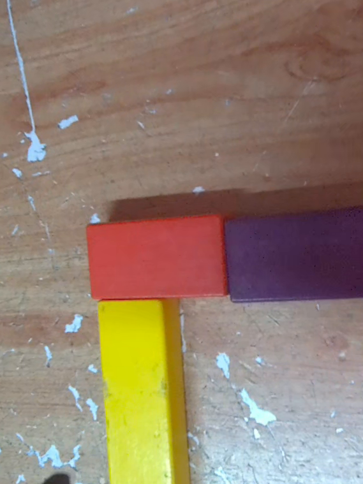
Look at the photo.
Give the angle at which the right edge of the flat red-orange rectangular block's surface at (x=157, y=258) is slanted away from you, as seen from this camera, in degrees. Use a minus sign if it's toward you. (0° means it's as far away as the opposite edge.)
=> -30
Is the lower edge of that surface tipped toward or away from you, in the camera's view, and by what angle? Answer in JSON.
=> {"direction": "away", "degrees": 5}
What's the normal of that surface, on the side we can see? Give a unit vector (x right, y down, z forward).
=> [-0.45, 0.04, -0.89]
